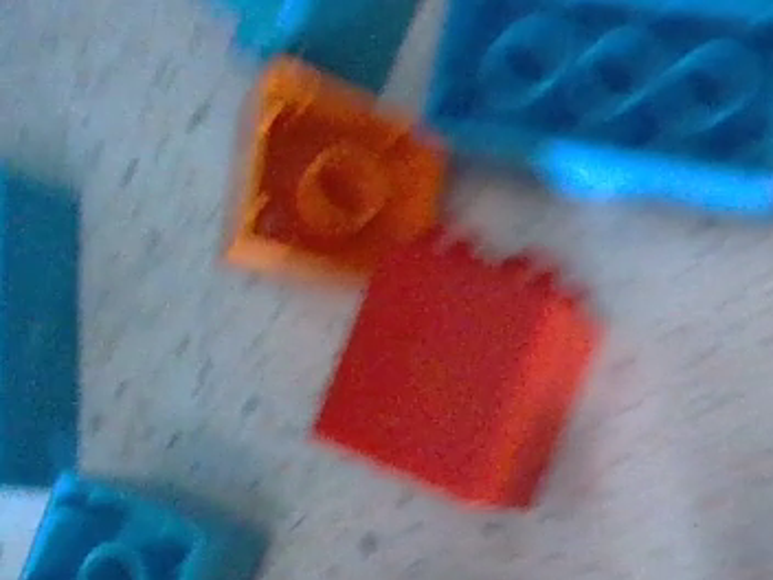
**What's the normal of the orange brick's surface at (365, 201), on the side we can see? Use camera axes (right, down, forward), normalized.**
x=0.21, y=-0.14, z=-0.97

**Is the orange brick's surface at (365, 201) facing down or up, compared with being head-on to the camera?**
Up

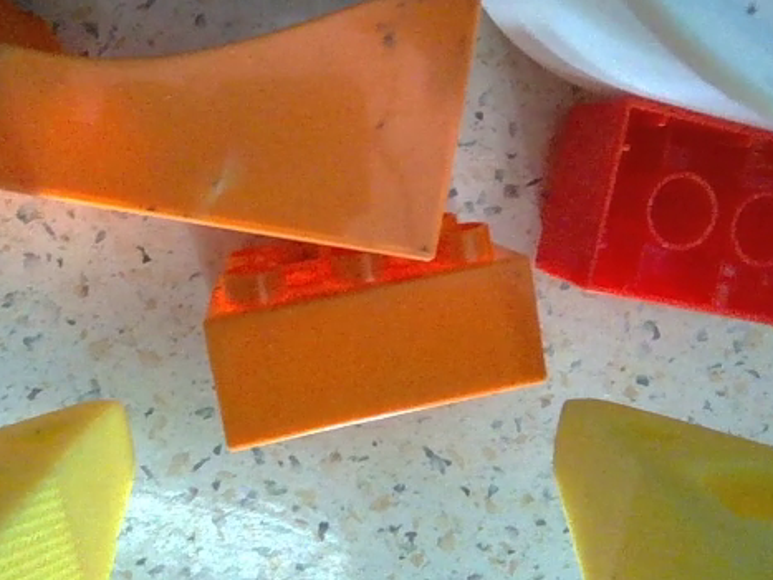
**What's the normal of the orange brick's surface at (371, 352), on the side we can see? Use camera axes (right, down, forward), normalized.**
x=0.17, y=0.17, z=-0.97

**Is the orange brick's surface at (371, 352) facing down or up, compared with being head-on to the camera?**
Down

